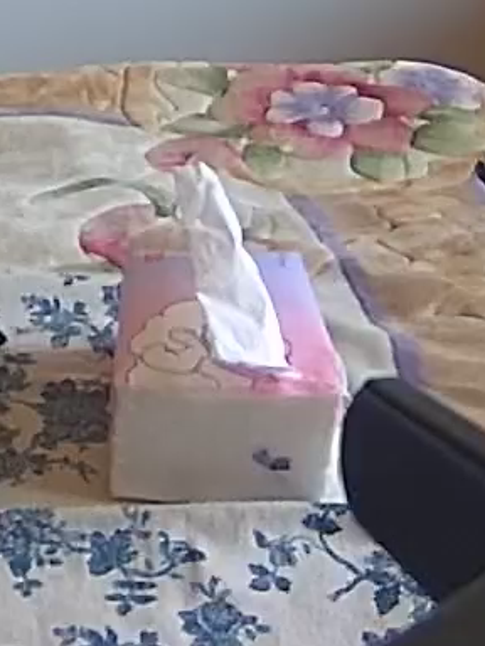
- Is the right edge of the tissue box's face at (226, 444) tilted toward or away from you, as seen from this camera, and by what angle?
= Away from me by 5 deg.
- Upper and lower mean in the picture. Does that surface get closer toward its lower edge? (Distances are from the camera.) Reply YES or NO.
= NO
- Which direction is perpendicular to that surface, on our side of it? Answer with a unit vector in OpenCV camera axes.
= (0.09, 0.29, -0.95)
